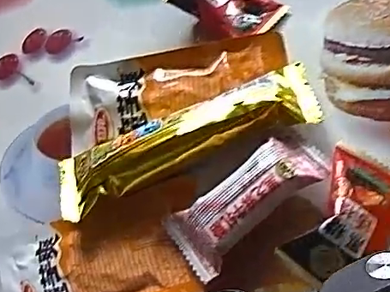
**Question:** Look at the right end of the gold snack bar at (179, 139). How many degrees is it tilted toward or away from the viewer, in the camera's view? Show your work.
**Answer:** Ends: right (309, 82); left (53, 197)
Axis, left to right (right, down, forward): [0.90, -0.40, -0.16]
Result: 11 degrees toward the viewer

